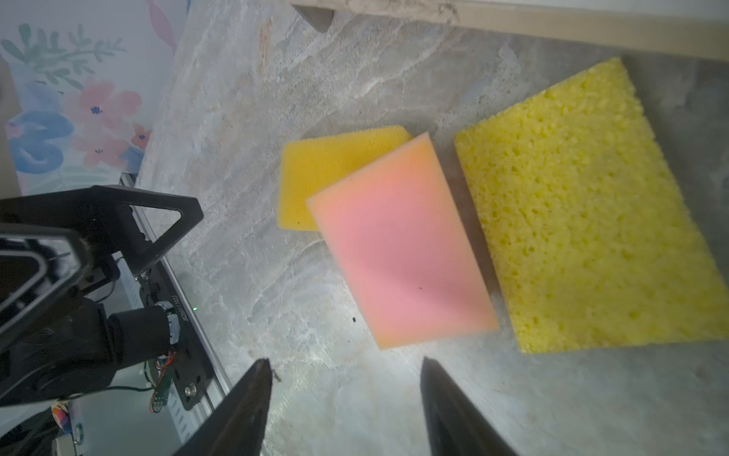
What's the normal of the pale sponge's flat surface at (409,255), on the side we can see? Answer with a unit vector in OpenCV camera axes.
x=-0.23, y=0.35, z=-0.91
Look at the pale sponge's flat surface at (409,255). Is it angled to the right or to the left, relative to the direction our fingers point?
left
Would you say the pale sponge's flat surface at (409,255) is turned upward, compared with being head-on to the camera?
no
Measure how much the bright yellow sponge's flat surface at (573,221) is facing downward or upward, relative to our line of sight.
4 degrees up
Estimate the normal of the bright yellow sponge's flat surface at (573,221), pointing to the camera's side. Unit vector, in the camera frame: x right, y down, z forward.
x=-0.46, y=-0.04, z=-0.89
